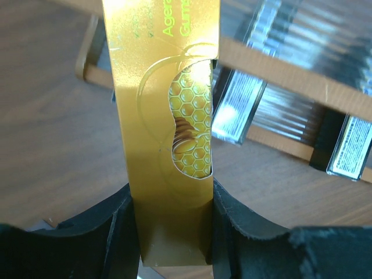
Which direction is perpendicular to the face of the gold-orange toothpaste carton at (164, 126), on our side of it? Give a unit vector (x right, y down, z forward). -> (0.02, 0.29, -0.96)
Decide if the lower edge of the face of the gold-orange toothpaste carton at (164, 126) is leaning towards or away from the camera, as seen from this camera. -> Away from the camera.
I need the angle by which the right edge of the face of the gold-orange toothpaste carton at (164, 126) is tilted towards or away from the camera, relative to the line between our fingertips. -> 1 degree away from the camera.
